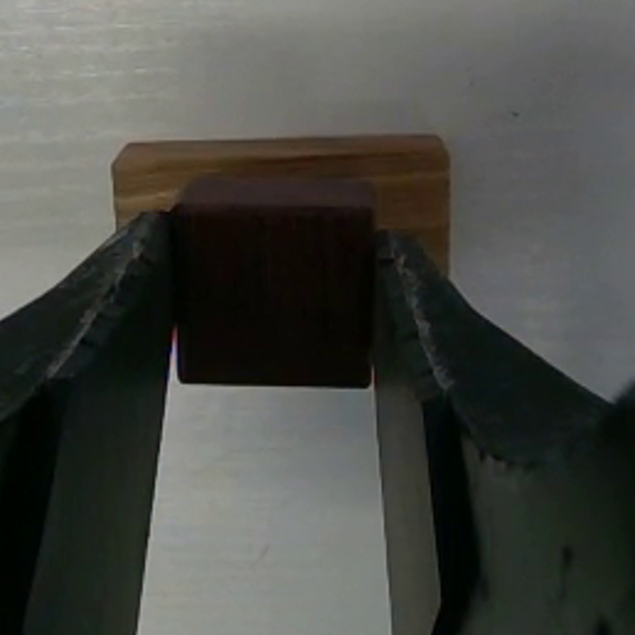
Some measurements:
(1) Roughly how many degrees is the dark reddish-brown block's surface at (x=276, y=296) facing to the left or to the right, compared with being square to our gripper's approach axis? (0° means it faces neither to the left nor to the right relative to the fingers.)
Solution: 3 deg to the left
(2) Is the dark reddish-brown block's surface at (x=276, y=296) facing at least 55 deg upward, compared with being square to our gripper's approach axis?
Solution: No
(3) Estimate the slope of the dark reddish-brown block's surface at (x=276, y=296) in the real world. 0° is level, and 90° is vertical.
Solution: 4 deg
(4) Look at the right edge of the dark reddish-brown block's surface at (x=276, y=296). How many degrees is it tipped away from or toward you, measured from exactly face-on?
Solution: 5 deg toward me
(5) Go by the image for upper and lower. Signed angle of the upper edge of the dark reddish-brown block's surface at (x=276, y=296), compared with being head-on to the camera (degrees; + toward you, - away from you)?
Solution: 24
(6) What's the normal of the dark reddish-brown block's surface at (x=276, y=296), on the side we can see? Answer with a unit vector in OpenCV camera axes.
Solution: x=-0.04, y=0.42, z=-0.91
